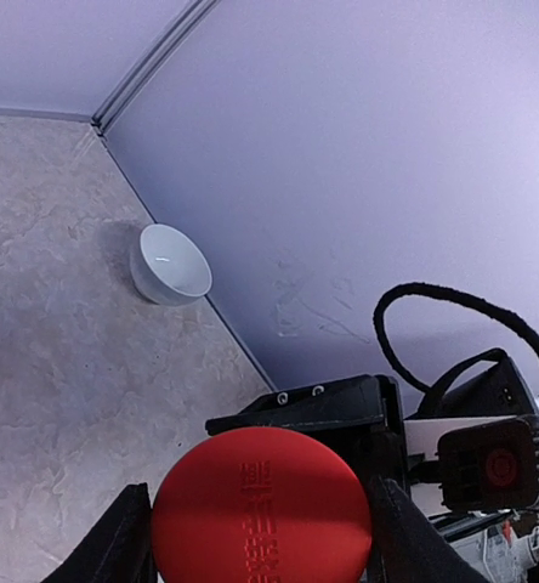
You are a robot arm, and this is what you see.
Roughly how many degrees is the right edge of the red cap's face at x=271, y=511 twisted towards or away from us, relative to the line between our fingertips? 1 degree towards
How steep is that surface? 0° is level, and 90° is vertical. 51 degrees
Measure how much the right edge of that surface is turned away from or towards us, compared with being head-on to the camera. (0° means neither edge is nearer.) 0 degrees
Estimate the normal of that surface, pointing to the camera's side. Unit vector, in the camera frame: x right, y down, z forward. [-0.01, -0.46, -0.89]
